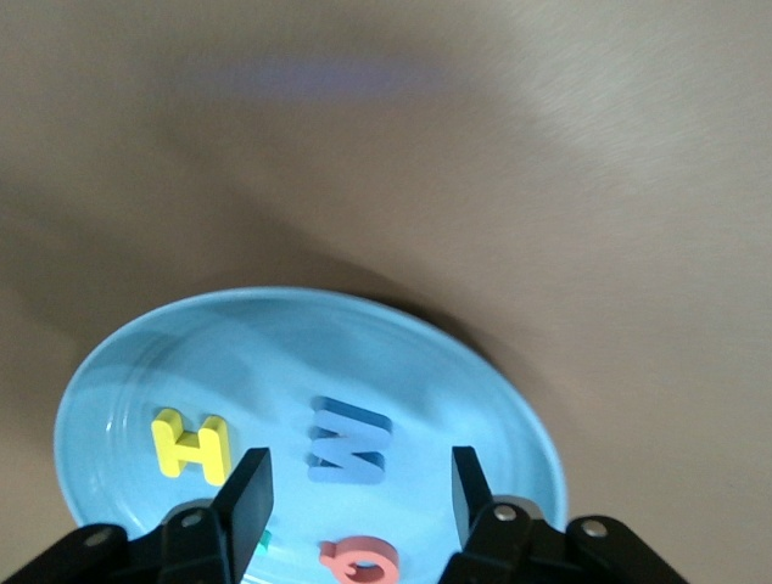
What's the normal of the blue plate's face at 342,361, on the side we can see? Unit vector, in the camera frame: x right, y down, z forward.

(-0.10, 0.43, -0.90)

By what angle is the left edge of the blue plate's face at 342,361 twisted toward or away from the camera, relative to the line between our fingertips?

away by 6 deg

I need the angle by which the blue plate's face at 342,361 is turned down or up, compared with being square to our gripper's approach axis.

down by 19 deg

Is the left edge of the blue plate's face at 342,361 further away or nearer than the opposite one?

further away

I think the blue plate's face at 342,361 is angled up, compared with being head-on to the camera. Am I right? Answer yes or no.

no

